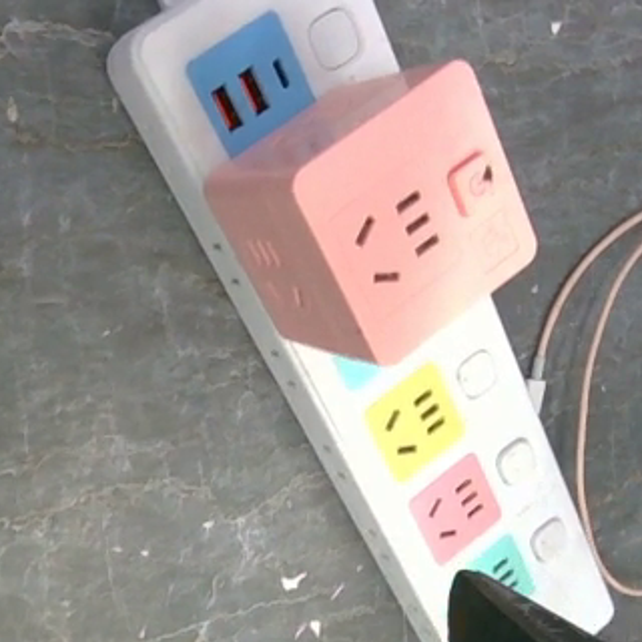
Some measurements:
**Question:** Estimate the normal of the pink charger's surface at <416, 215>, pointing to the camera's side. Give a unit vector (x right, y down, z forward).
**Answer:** (0.48, 0.13, -0.87)

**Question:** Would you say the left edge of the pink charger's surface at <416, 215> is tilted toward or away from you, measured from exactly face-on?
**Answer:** toward

